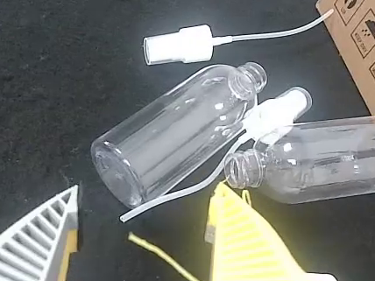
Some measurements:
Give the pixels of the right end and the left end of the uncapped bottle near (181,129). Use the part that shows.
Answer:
(262,67) and (106,187)
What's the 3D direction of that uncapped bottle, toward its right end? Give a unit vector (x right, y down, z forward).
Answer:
x=0.64, y=-0.52, z=0.57
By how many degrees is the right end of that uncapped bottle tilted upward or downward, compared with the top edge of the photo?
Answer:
37° up
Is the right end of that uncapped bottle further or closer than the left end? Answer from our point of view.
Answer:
further
